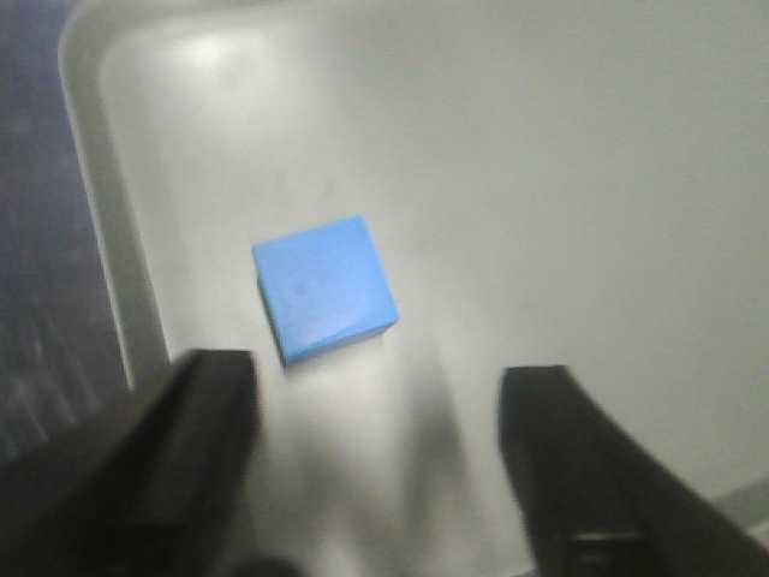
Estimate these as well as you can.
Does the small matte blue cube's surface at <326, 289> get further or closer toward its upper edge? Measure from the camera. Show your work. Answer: Normal (right, down, forward): [0.15, -0.28, -0.95]
Result: Further.
